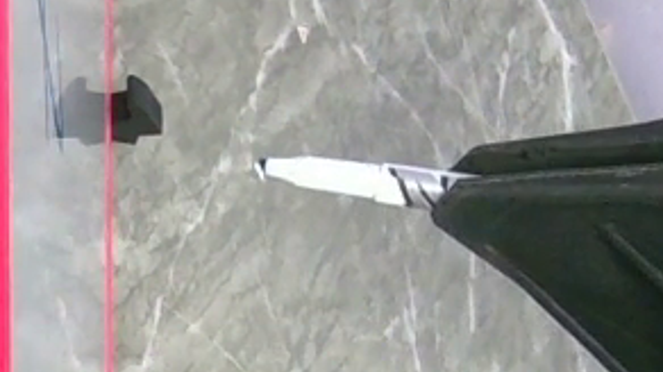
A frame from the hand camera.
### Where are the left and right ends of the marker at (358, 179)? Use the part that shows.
(257, 165) and (464, 194)

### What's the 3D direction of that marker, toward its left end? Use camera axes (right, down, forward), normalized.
(-0.97, -0.17, 0.18)

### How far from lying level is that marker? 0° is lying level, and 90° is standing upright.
48°

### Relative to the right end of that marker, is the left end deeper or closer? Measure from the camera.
deeper

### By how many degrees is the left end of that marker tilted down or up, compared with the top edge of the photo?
8° up

